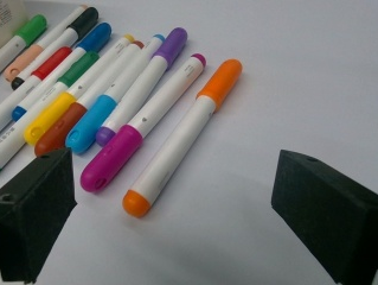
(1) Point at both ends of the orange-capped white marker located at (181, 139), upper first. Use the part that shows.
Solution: (238, 60) and (128, 213)
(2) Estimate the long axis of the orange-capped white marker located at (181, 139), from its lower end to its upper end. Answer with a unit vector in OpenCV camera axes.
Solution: [0.48, -0.70, 0.52]
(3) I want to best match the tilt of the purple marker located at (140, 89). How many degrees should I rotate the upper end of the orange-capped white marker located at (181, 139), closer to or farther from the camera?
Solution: Turn it farther from the camera by 3°
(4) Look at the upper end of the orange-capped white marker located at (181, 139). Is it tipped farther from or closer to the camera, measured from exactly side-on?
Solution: Farther from the camera
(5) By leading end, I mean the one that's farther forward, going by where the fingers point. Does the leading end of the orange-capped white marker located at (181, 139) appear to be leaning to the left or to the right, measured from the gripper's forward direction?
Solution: To the right
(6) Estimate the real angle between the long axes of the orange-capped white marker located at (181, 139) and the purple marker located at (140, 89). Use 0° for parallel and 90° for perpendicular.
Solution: 6°
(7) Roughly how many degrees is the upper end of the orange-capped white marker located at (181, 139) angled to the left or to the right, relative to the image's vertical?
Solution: To the right by 36°
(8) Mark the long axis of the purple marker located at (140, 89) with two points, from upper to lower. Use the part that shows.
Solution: (184, 30) and (99, 144)
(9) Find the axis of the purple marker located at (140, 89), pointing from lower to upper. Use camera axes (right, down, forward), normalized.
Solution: [0.38, -0.74, 0.56]
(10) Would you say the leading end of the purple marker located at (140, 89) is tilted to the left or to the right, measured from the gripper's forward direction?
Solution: To the right
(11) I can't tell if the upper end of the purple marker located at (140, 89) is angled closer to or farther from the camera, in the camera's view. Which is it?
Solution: Farther from the camera
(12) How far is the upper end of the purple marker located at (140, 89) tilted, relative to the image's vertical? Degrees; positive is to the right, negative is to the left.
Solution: 37
